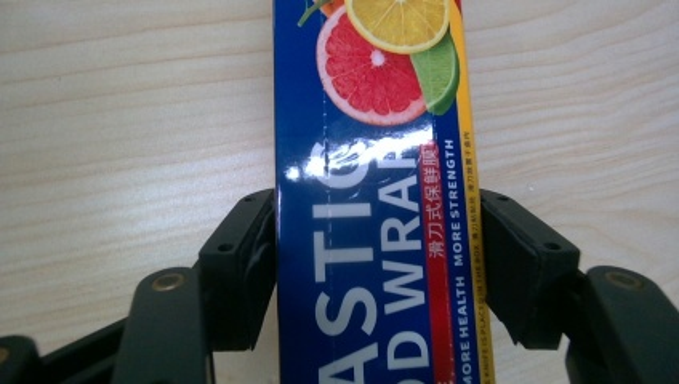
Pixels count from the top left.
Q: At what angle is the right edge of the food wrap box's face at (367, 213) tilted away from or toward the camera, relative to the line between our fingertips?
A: away by 1 deg
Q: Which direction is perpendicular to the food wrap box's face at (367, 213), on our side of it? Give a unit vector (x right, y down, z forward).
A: (0.02, -0.17, -0.99)
